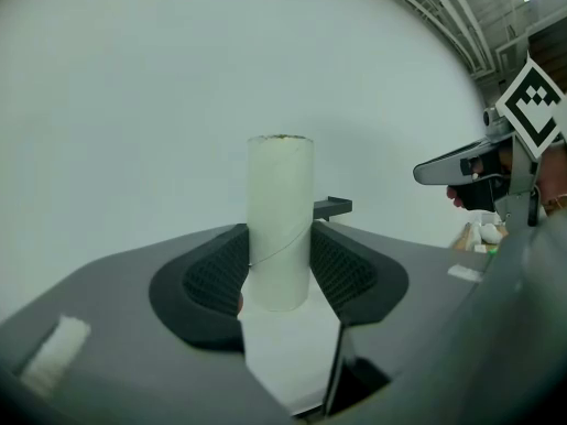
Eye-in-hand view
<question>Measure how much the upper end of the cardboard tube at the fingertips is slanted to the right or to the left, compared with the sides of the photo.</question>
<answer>3° right.</answer>
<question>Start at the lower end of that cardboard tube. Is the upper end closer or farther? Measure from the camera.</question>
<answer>Closer.</answer>
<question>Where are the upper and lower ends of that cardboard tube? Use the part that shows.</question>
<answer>column 283, row 134 and column 274, row 311</answer>
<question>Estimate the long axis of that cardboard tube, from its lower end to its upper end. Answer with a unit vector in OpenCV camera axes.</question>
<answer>[0.05, -0.95, -0.30]</answer>
